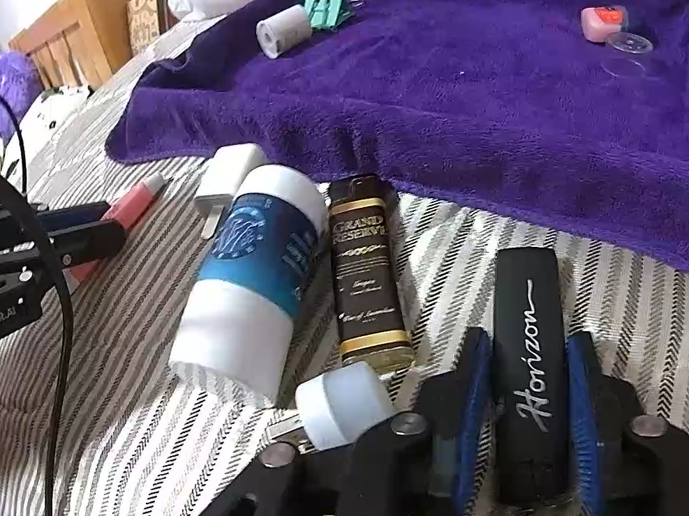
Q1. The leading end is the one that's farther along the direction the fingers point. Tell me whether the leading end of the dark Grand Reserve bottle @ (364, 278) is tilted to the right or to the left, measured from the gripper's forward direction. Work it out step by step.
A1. Ends: upper (356, 176); lower (378, 379)
Axis, lower to upper (right, down, forward): [-0.05, -0.79, 0.61]
Fingers: [0.40, -0.31, 0.86]
Result: left

